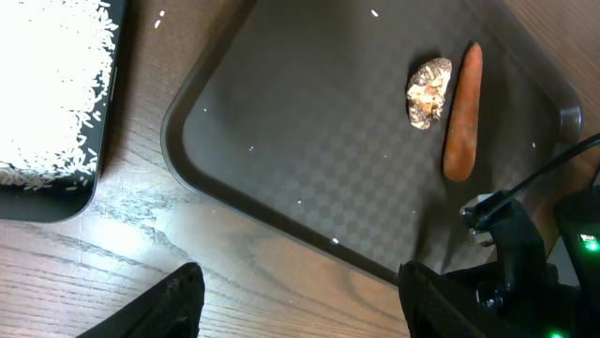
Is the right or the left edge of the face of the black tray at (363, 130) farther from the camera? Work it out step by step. Normal (right, down, forward): x=0.31, y=0.20, z=-0.93
Result: Right
